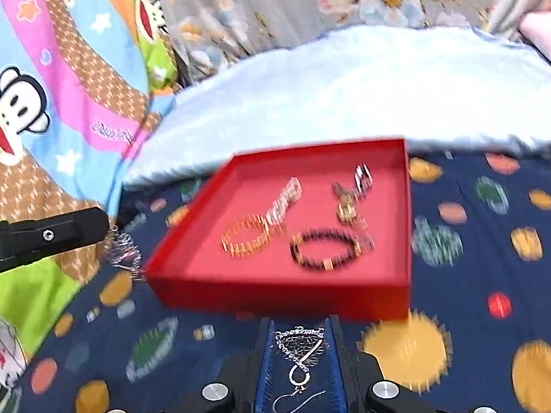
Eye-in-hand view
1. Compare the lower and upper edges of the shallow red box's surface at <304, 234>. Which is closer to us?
lower
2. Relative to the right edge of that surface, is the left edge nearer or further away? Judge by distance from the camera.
further away
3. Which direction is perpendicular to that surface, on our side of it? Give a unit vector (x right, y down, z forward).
(-0.28, -0.79, -0.54)
